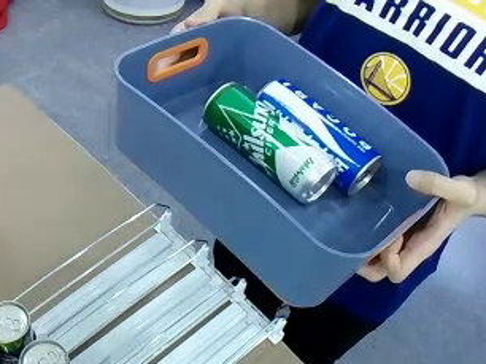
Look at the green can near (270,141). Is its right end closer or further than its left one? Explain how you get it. Ends: right (326,189); left (211,96)
Axis, left to right (right, down, forward): [0.70, 0.62, -0.35]
Result: Closer
